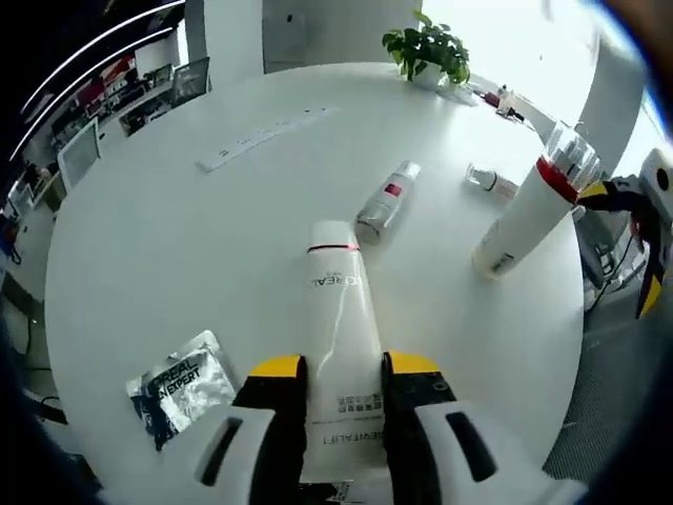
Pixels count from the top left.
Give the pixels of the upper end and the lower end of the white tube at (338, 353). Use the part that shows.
(332, 221) and (347, 481)
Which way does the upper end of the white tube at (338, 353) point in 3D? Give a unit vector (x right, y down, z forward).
[-0.04, -0.76, 0.65]
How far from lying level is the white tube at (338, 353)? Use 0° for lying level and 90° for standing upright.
7°
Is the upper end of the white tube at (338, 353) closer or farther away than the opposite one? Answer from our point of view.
Farther away
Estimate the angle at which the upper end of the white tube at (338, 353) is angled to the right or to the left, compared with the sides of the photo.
To the left by 3°
